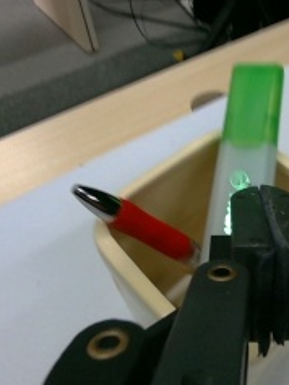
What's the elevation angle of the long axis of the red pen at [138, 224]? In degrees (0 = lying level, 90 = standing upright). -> 49°.
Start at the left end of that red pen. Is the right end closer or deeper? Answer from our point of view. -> Deeper.
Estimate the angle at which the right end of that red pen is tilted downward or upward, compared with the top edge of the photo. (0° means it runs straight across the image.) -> Downward by 28°.
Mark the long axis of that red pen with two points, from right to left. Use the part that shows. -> [200, 257] and [73, 188]
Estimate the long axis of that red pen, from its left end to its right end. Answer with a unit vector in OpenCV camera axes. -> x=0.76, y=0.48, z=0.44
